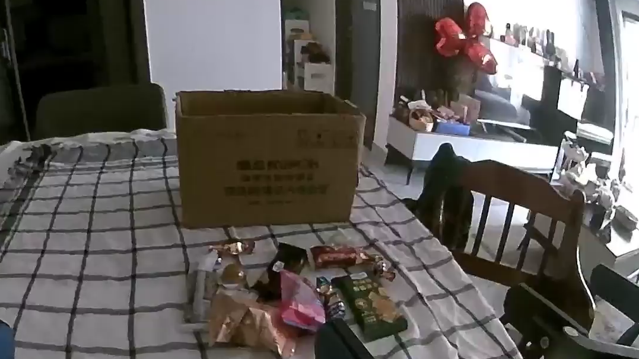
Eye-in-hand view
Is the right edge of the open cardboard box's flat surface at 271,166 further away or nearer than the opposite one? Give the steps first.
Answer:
Normal (right, down, forward): (0.31, 0.44, -0.84)
Result: Further away.
